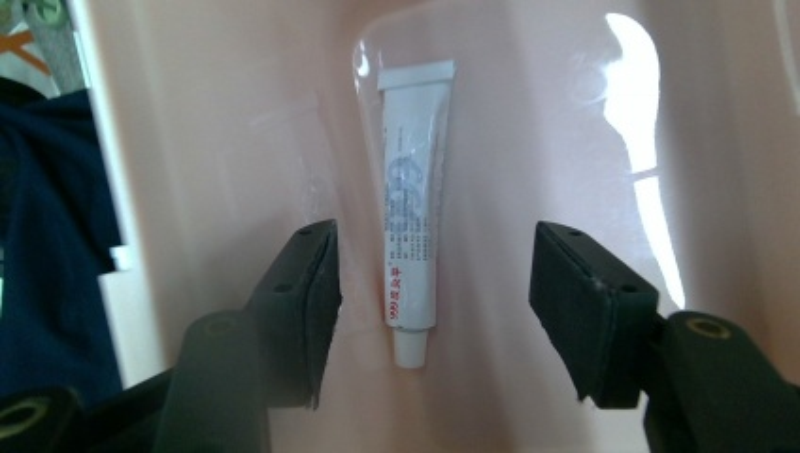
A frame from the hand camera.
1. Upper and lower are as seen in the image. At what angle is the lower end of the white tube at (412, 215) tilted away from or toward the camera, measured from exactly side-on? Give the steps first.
Ends: lower (411, 367); upper (412, 61)
Axis, upper to lower (right, down, forward): x=0.00, y=1.00, z=-0.02
Result: 3° toward
